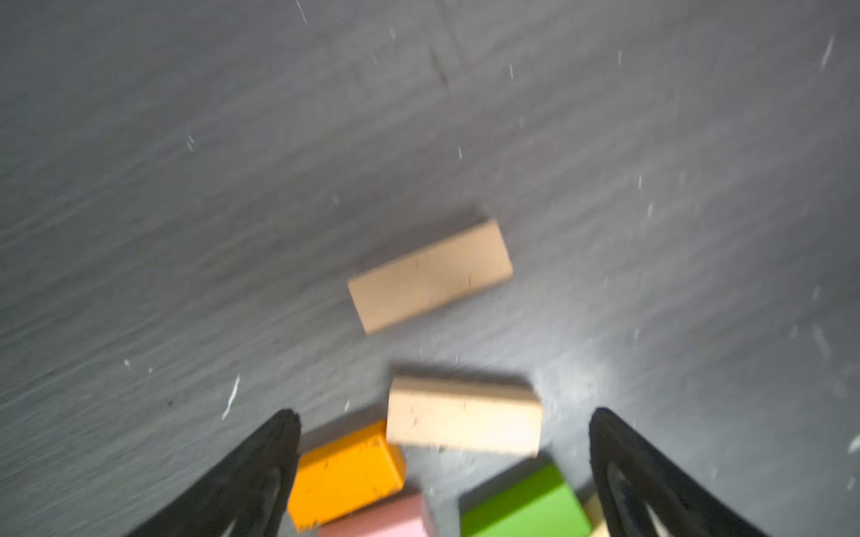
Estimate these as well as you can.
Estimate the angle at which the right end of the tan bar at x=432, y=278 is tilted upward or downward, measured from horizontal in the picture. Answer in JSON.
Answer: {"direction": "up", "degrees": 23}
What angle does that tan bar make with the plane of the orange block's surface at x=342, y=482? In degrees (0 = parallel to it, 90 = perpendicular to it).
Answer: 0 degrees
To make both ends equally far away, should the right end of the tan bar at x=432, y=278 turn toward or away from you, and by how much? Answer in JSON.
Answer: {"turn": "away", "degrees": 4}
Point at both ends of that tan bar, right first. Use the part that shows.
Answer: x=506, y=246 and x=356, y=310
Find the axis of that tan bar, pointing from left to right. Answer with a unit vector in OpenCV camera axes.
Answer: (0.93, -0.37, -0.06)
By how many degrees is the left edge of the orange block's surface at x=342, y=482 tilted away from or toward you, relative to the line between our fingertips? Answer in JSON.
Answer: {"direction": "none", "degrees": 0}
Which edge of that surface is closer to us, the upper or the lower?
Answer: Upper
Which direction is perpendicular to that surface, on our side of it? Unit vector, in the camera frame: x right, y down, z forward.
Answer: (-0.02, 0.10, -0.99)
